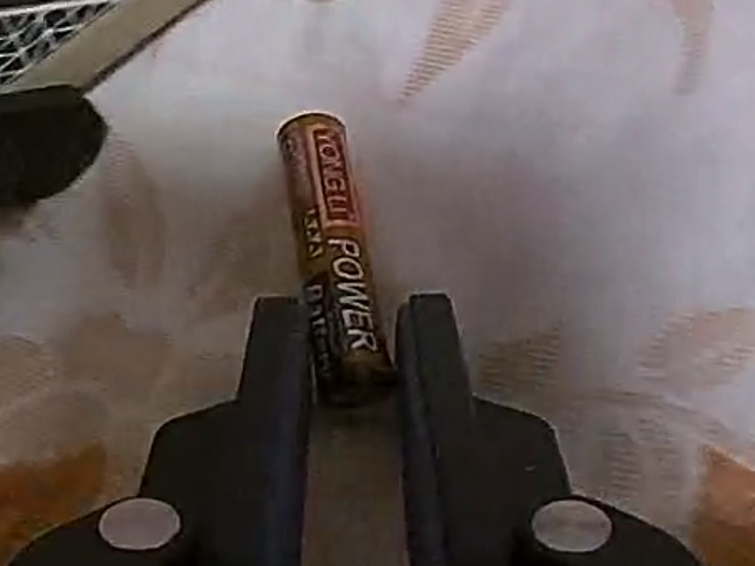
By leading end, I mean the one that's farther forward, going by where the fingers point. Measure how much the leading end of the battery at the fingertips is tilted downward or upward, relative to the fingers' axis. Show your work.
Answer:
Ends: upper (307, 113); lower (361, 403)
Axis, lower to upper (right, down, forward): (-0.18, -0.87, 0.46)
Fingers: (-0.04, -0.45, 0.89)
Result: Up by 35 degrees.
